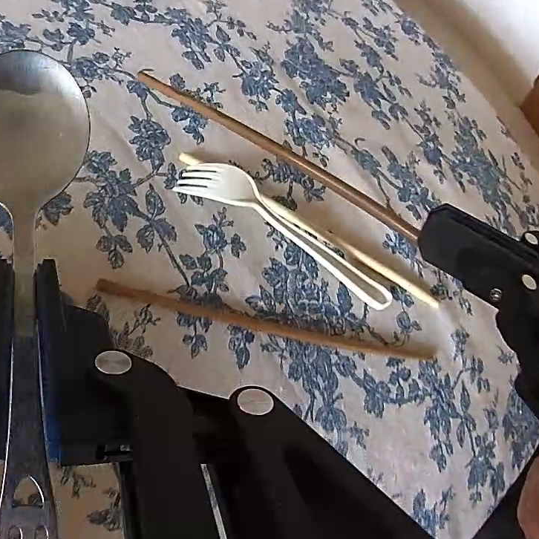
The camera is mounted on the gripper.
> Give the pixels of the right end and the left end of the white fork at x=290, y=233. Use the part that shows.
x=389, y=304 and x=187, y=164
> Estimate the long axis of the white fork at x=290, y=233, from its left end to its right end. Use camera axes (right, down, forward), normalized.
x=0.80, y=0.52, z=0.30
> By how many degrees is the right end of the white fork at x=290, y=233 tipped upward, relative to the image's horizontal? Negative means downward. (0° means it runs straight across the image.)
-35
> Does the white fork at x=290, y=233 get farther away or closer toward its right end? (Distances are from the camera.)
Farther away
